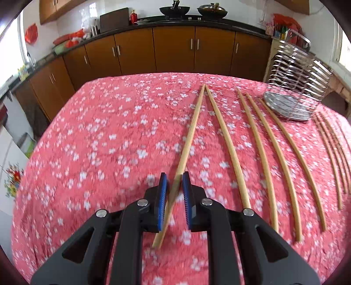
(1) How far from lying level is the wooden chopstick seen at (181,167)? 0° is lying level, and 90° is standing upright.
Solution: 0°.
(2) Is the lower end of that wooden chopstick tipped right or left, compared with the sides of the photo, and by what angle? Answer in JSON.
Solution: {"direction": "left", "degrees": 16}
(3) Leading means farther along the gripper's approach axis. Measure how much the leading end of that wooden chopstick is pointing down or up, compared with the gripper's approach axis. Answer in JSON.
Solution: {"direction": "up", "degrees": 37}
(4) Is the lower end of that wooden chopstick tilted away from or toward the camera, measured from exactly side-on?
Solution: Toward.
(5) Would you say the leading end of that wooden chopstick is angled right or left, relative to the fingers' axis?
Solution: Right.
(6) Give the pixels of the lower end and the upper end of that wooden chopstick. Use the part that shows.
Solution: (156,248) and (203,83)
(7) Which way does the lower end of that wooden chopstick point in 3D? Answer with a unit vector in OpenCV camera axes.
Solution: [-0.26, 0.77, -0.59]
